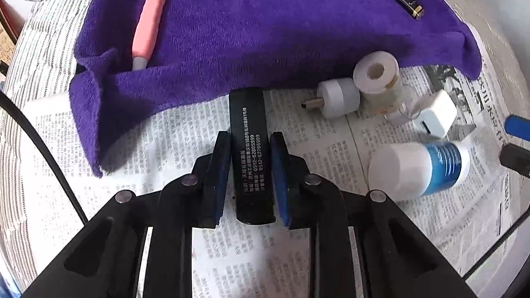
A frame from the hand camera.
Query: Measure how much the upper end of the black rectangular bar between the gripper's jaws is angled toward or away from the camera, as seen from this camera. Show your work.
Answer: Ends: upper (x=245, y=88); lower (x=255, y=225)
Axis, lower to upper (right, down, forward): x=-0.09, y=-0.99, z=0.09
Result: 4° away
